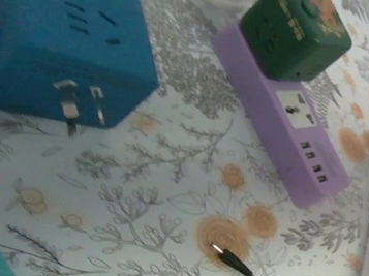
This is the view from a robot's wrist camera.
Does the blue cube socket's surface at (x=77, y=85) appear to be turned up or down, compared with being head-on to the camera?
down

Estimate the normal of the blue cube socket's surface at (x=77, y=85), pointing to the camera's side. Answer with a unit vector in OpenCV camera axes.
(0.14, 0.87, -0.48)

